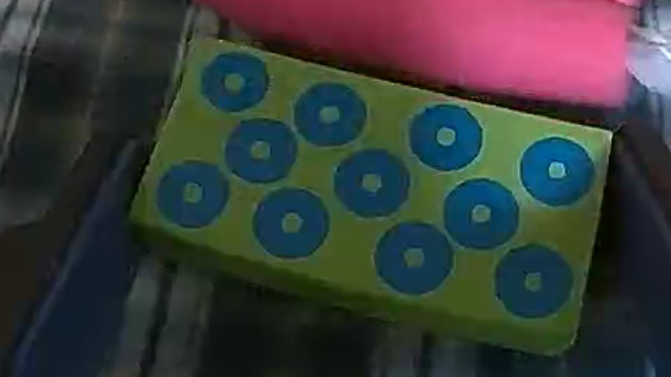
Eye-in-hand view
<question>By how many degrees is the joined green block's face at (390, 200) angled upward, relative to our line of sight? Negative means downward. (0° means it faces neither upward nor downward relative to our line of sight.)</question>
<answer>16</answer>
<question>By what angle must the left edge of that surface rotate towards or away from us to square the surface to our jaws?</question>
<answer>Turn it towards us by 2°.</answer>
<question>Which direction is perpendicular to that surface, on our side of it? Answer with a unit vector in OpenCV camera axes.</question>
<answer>x=-0.08, y=-0.28, z=-0.96</answer>
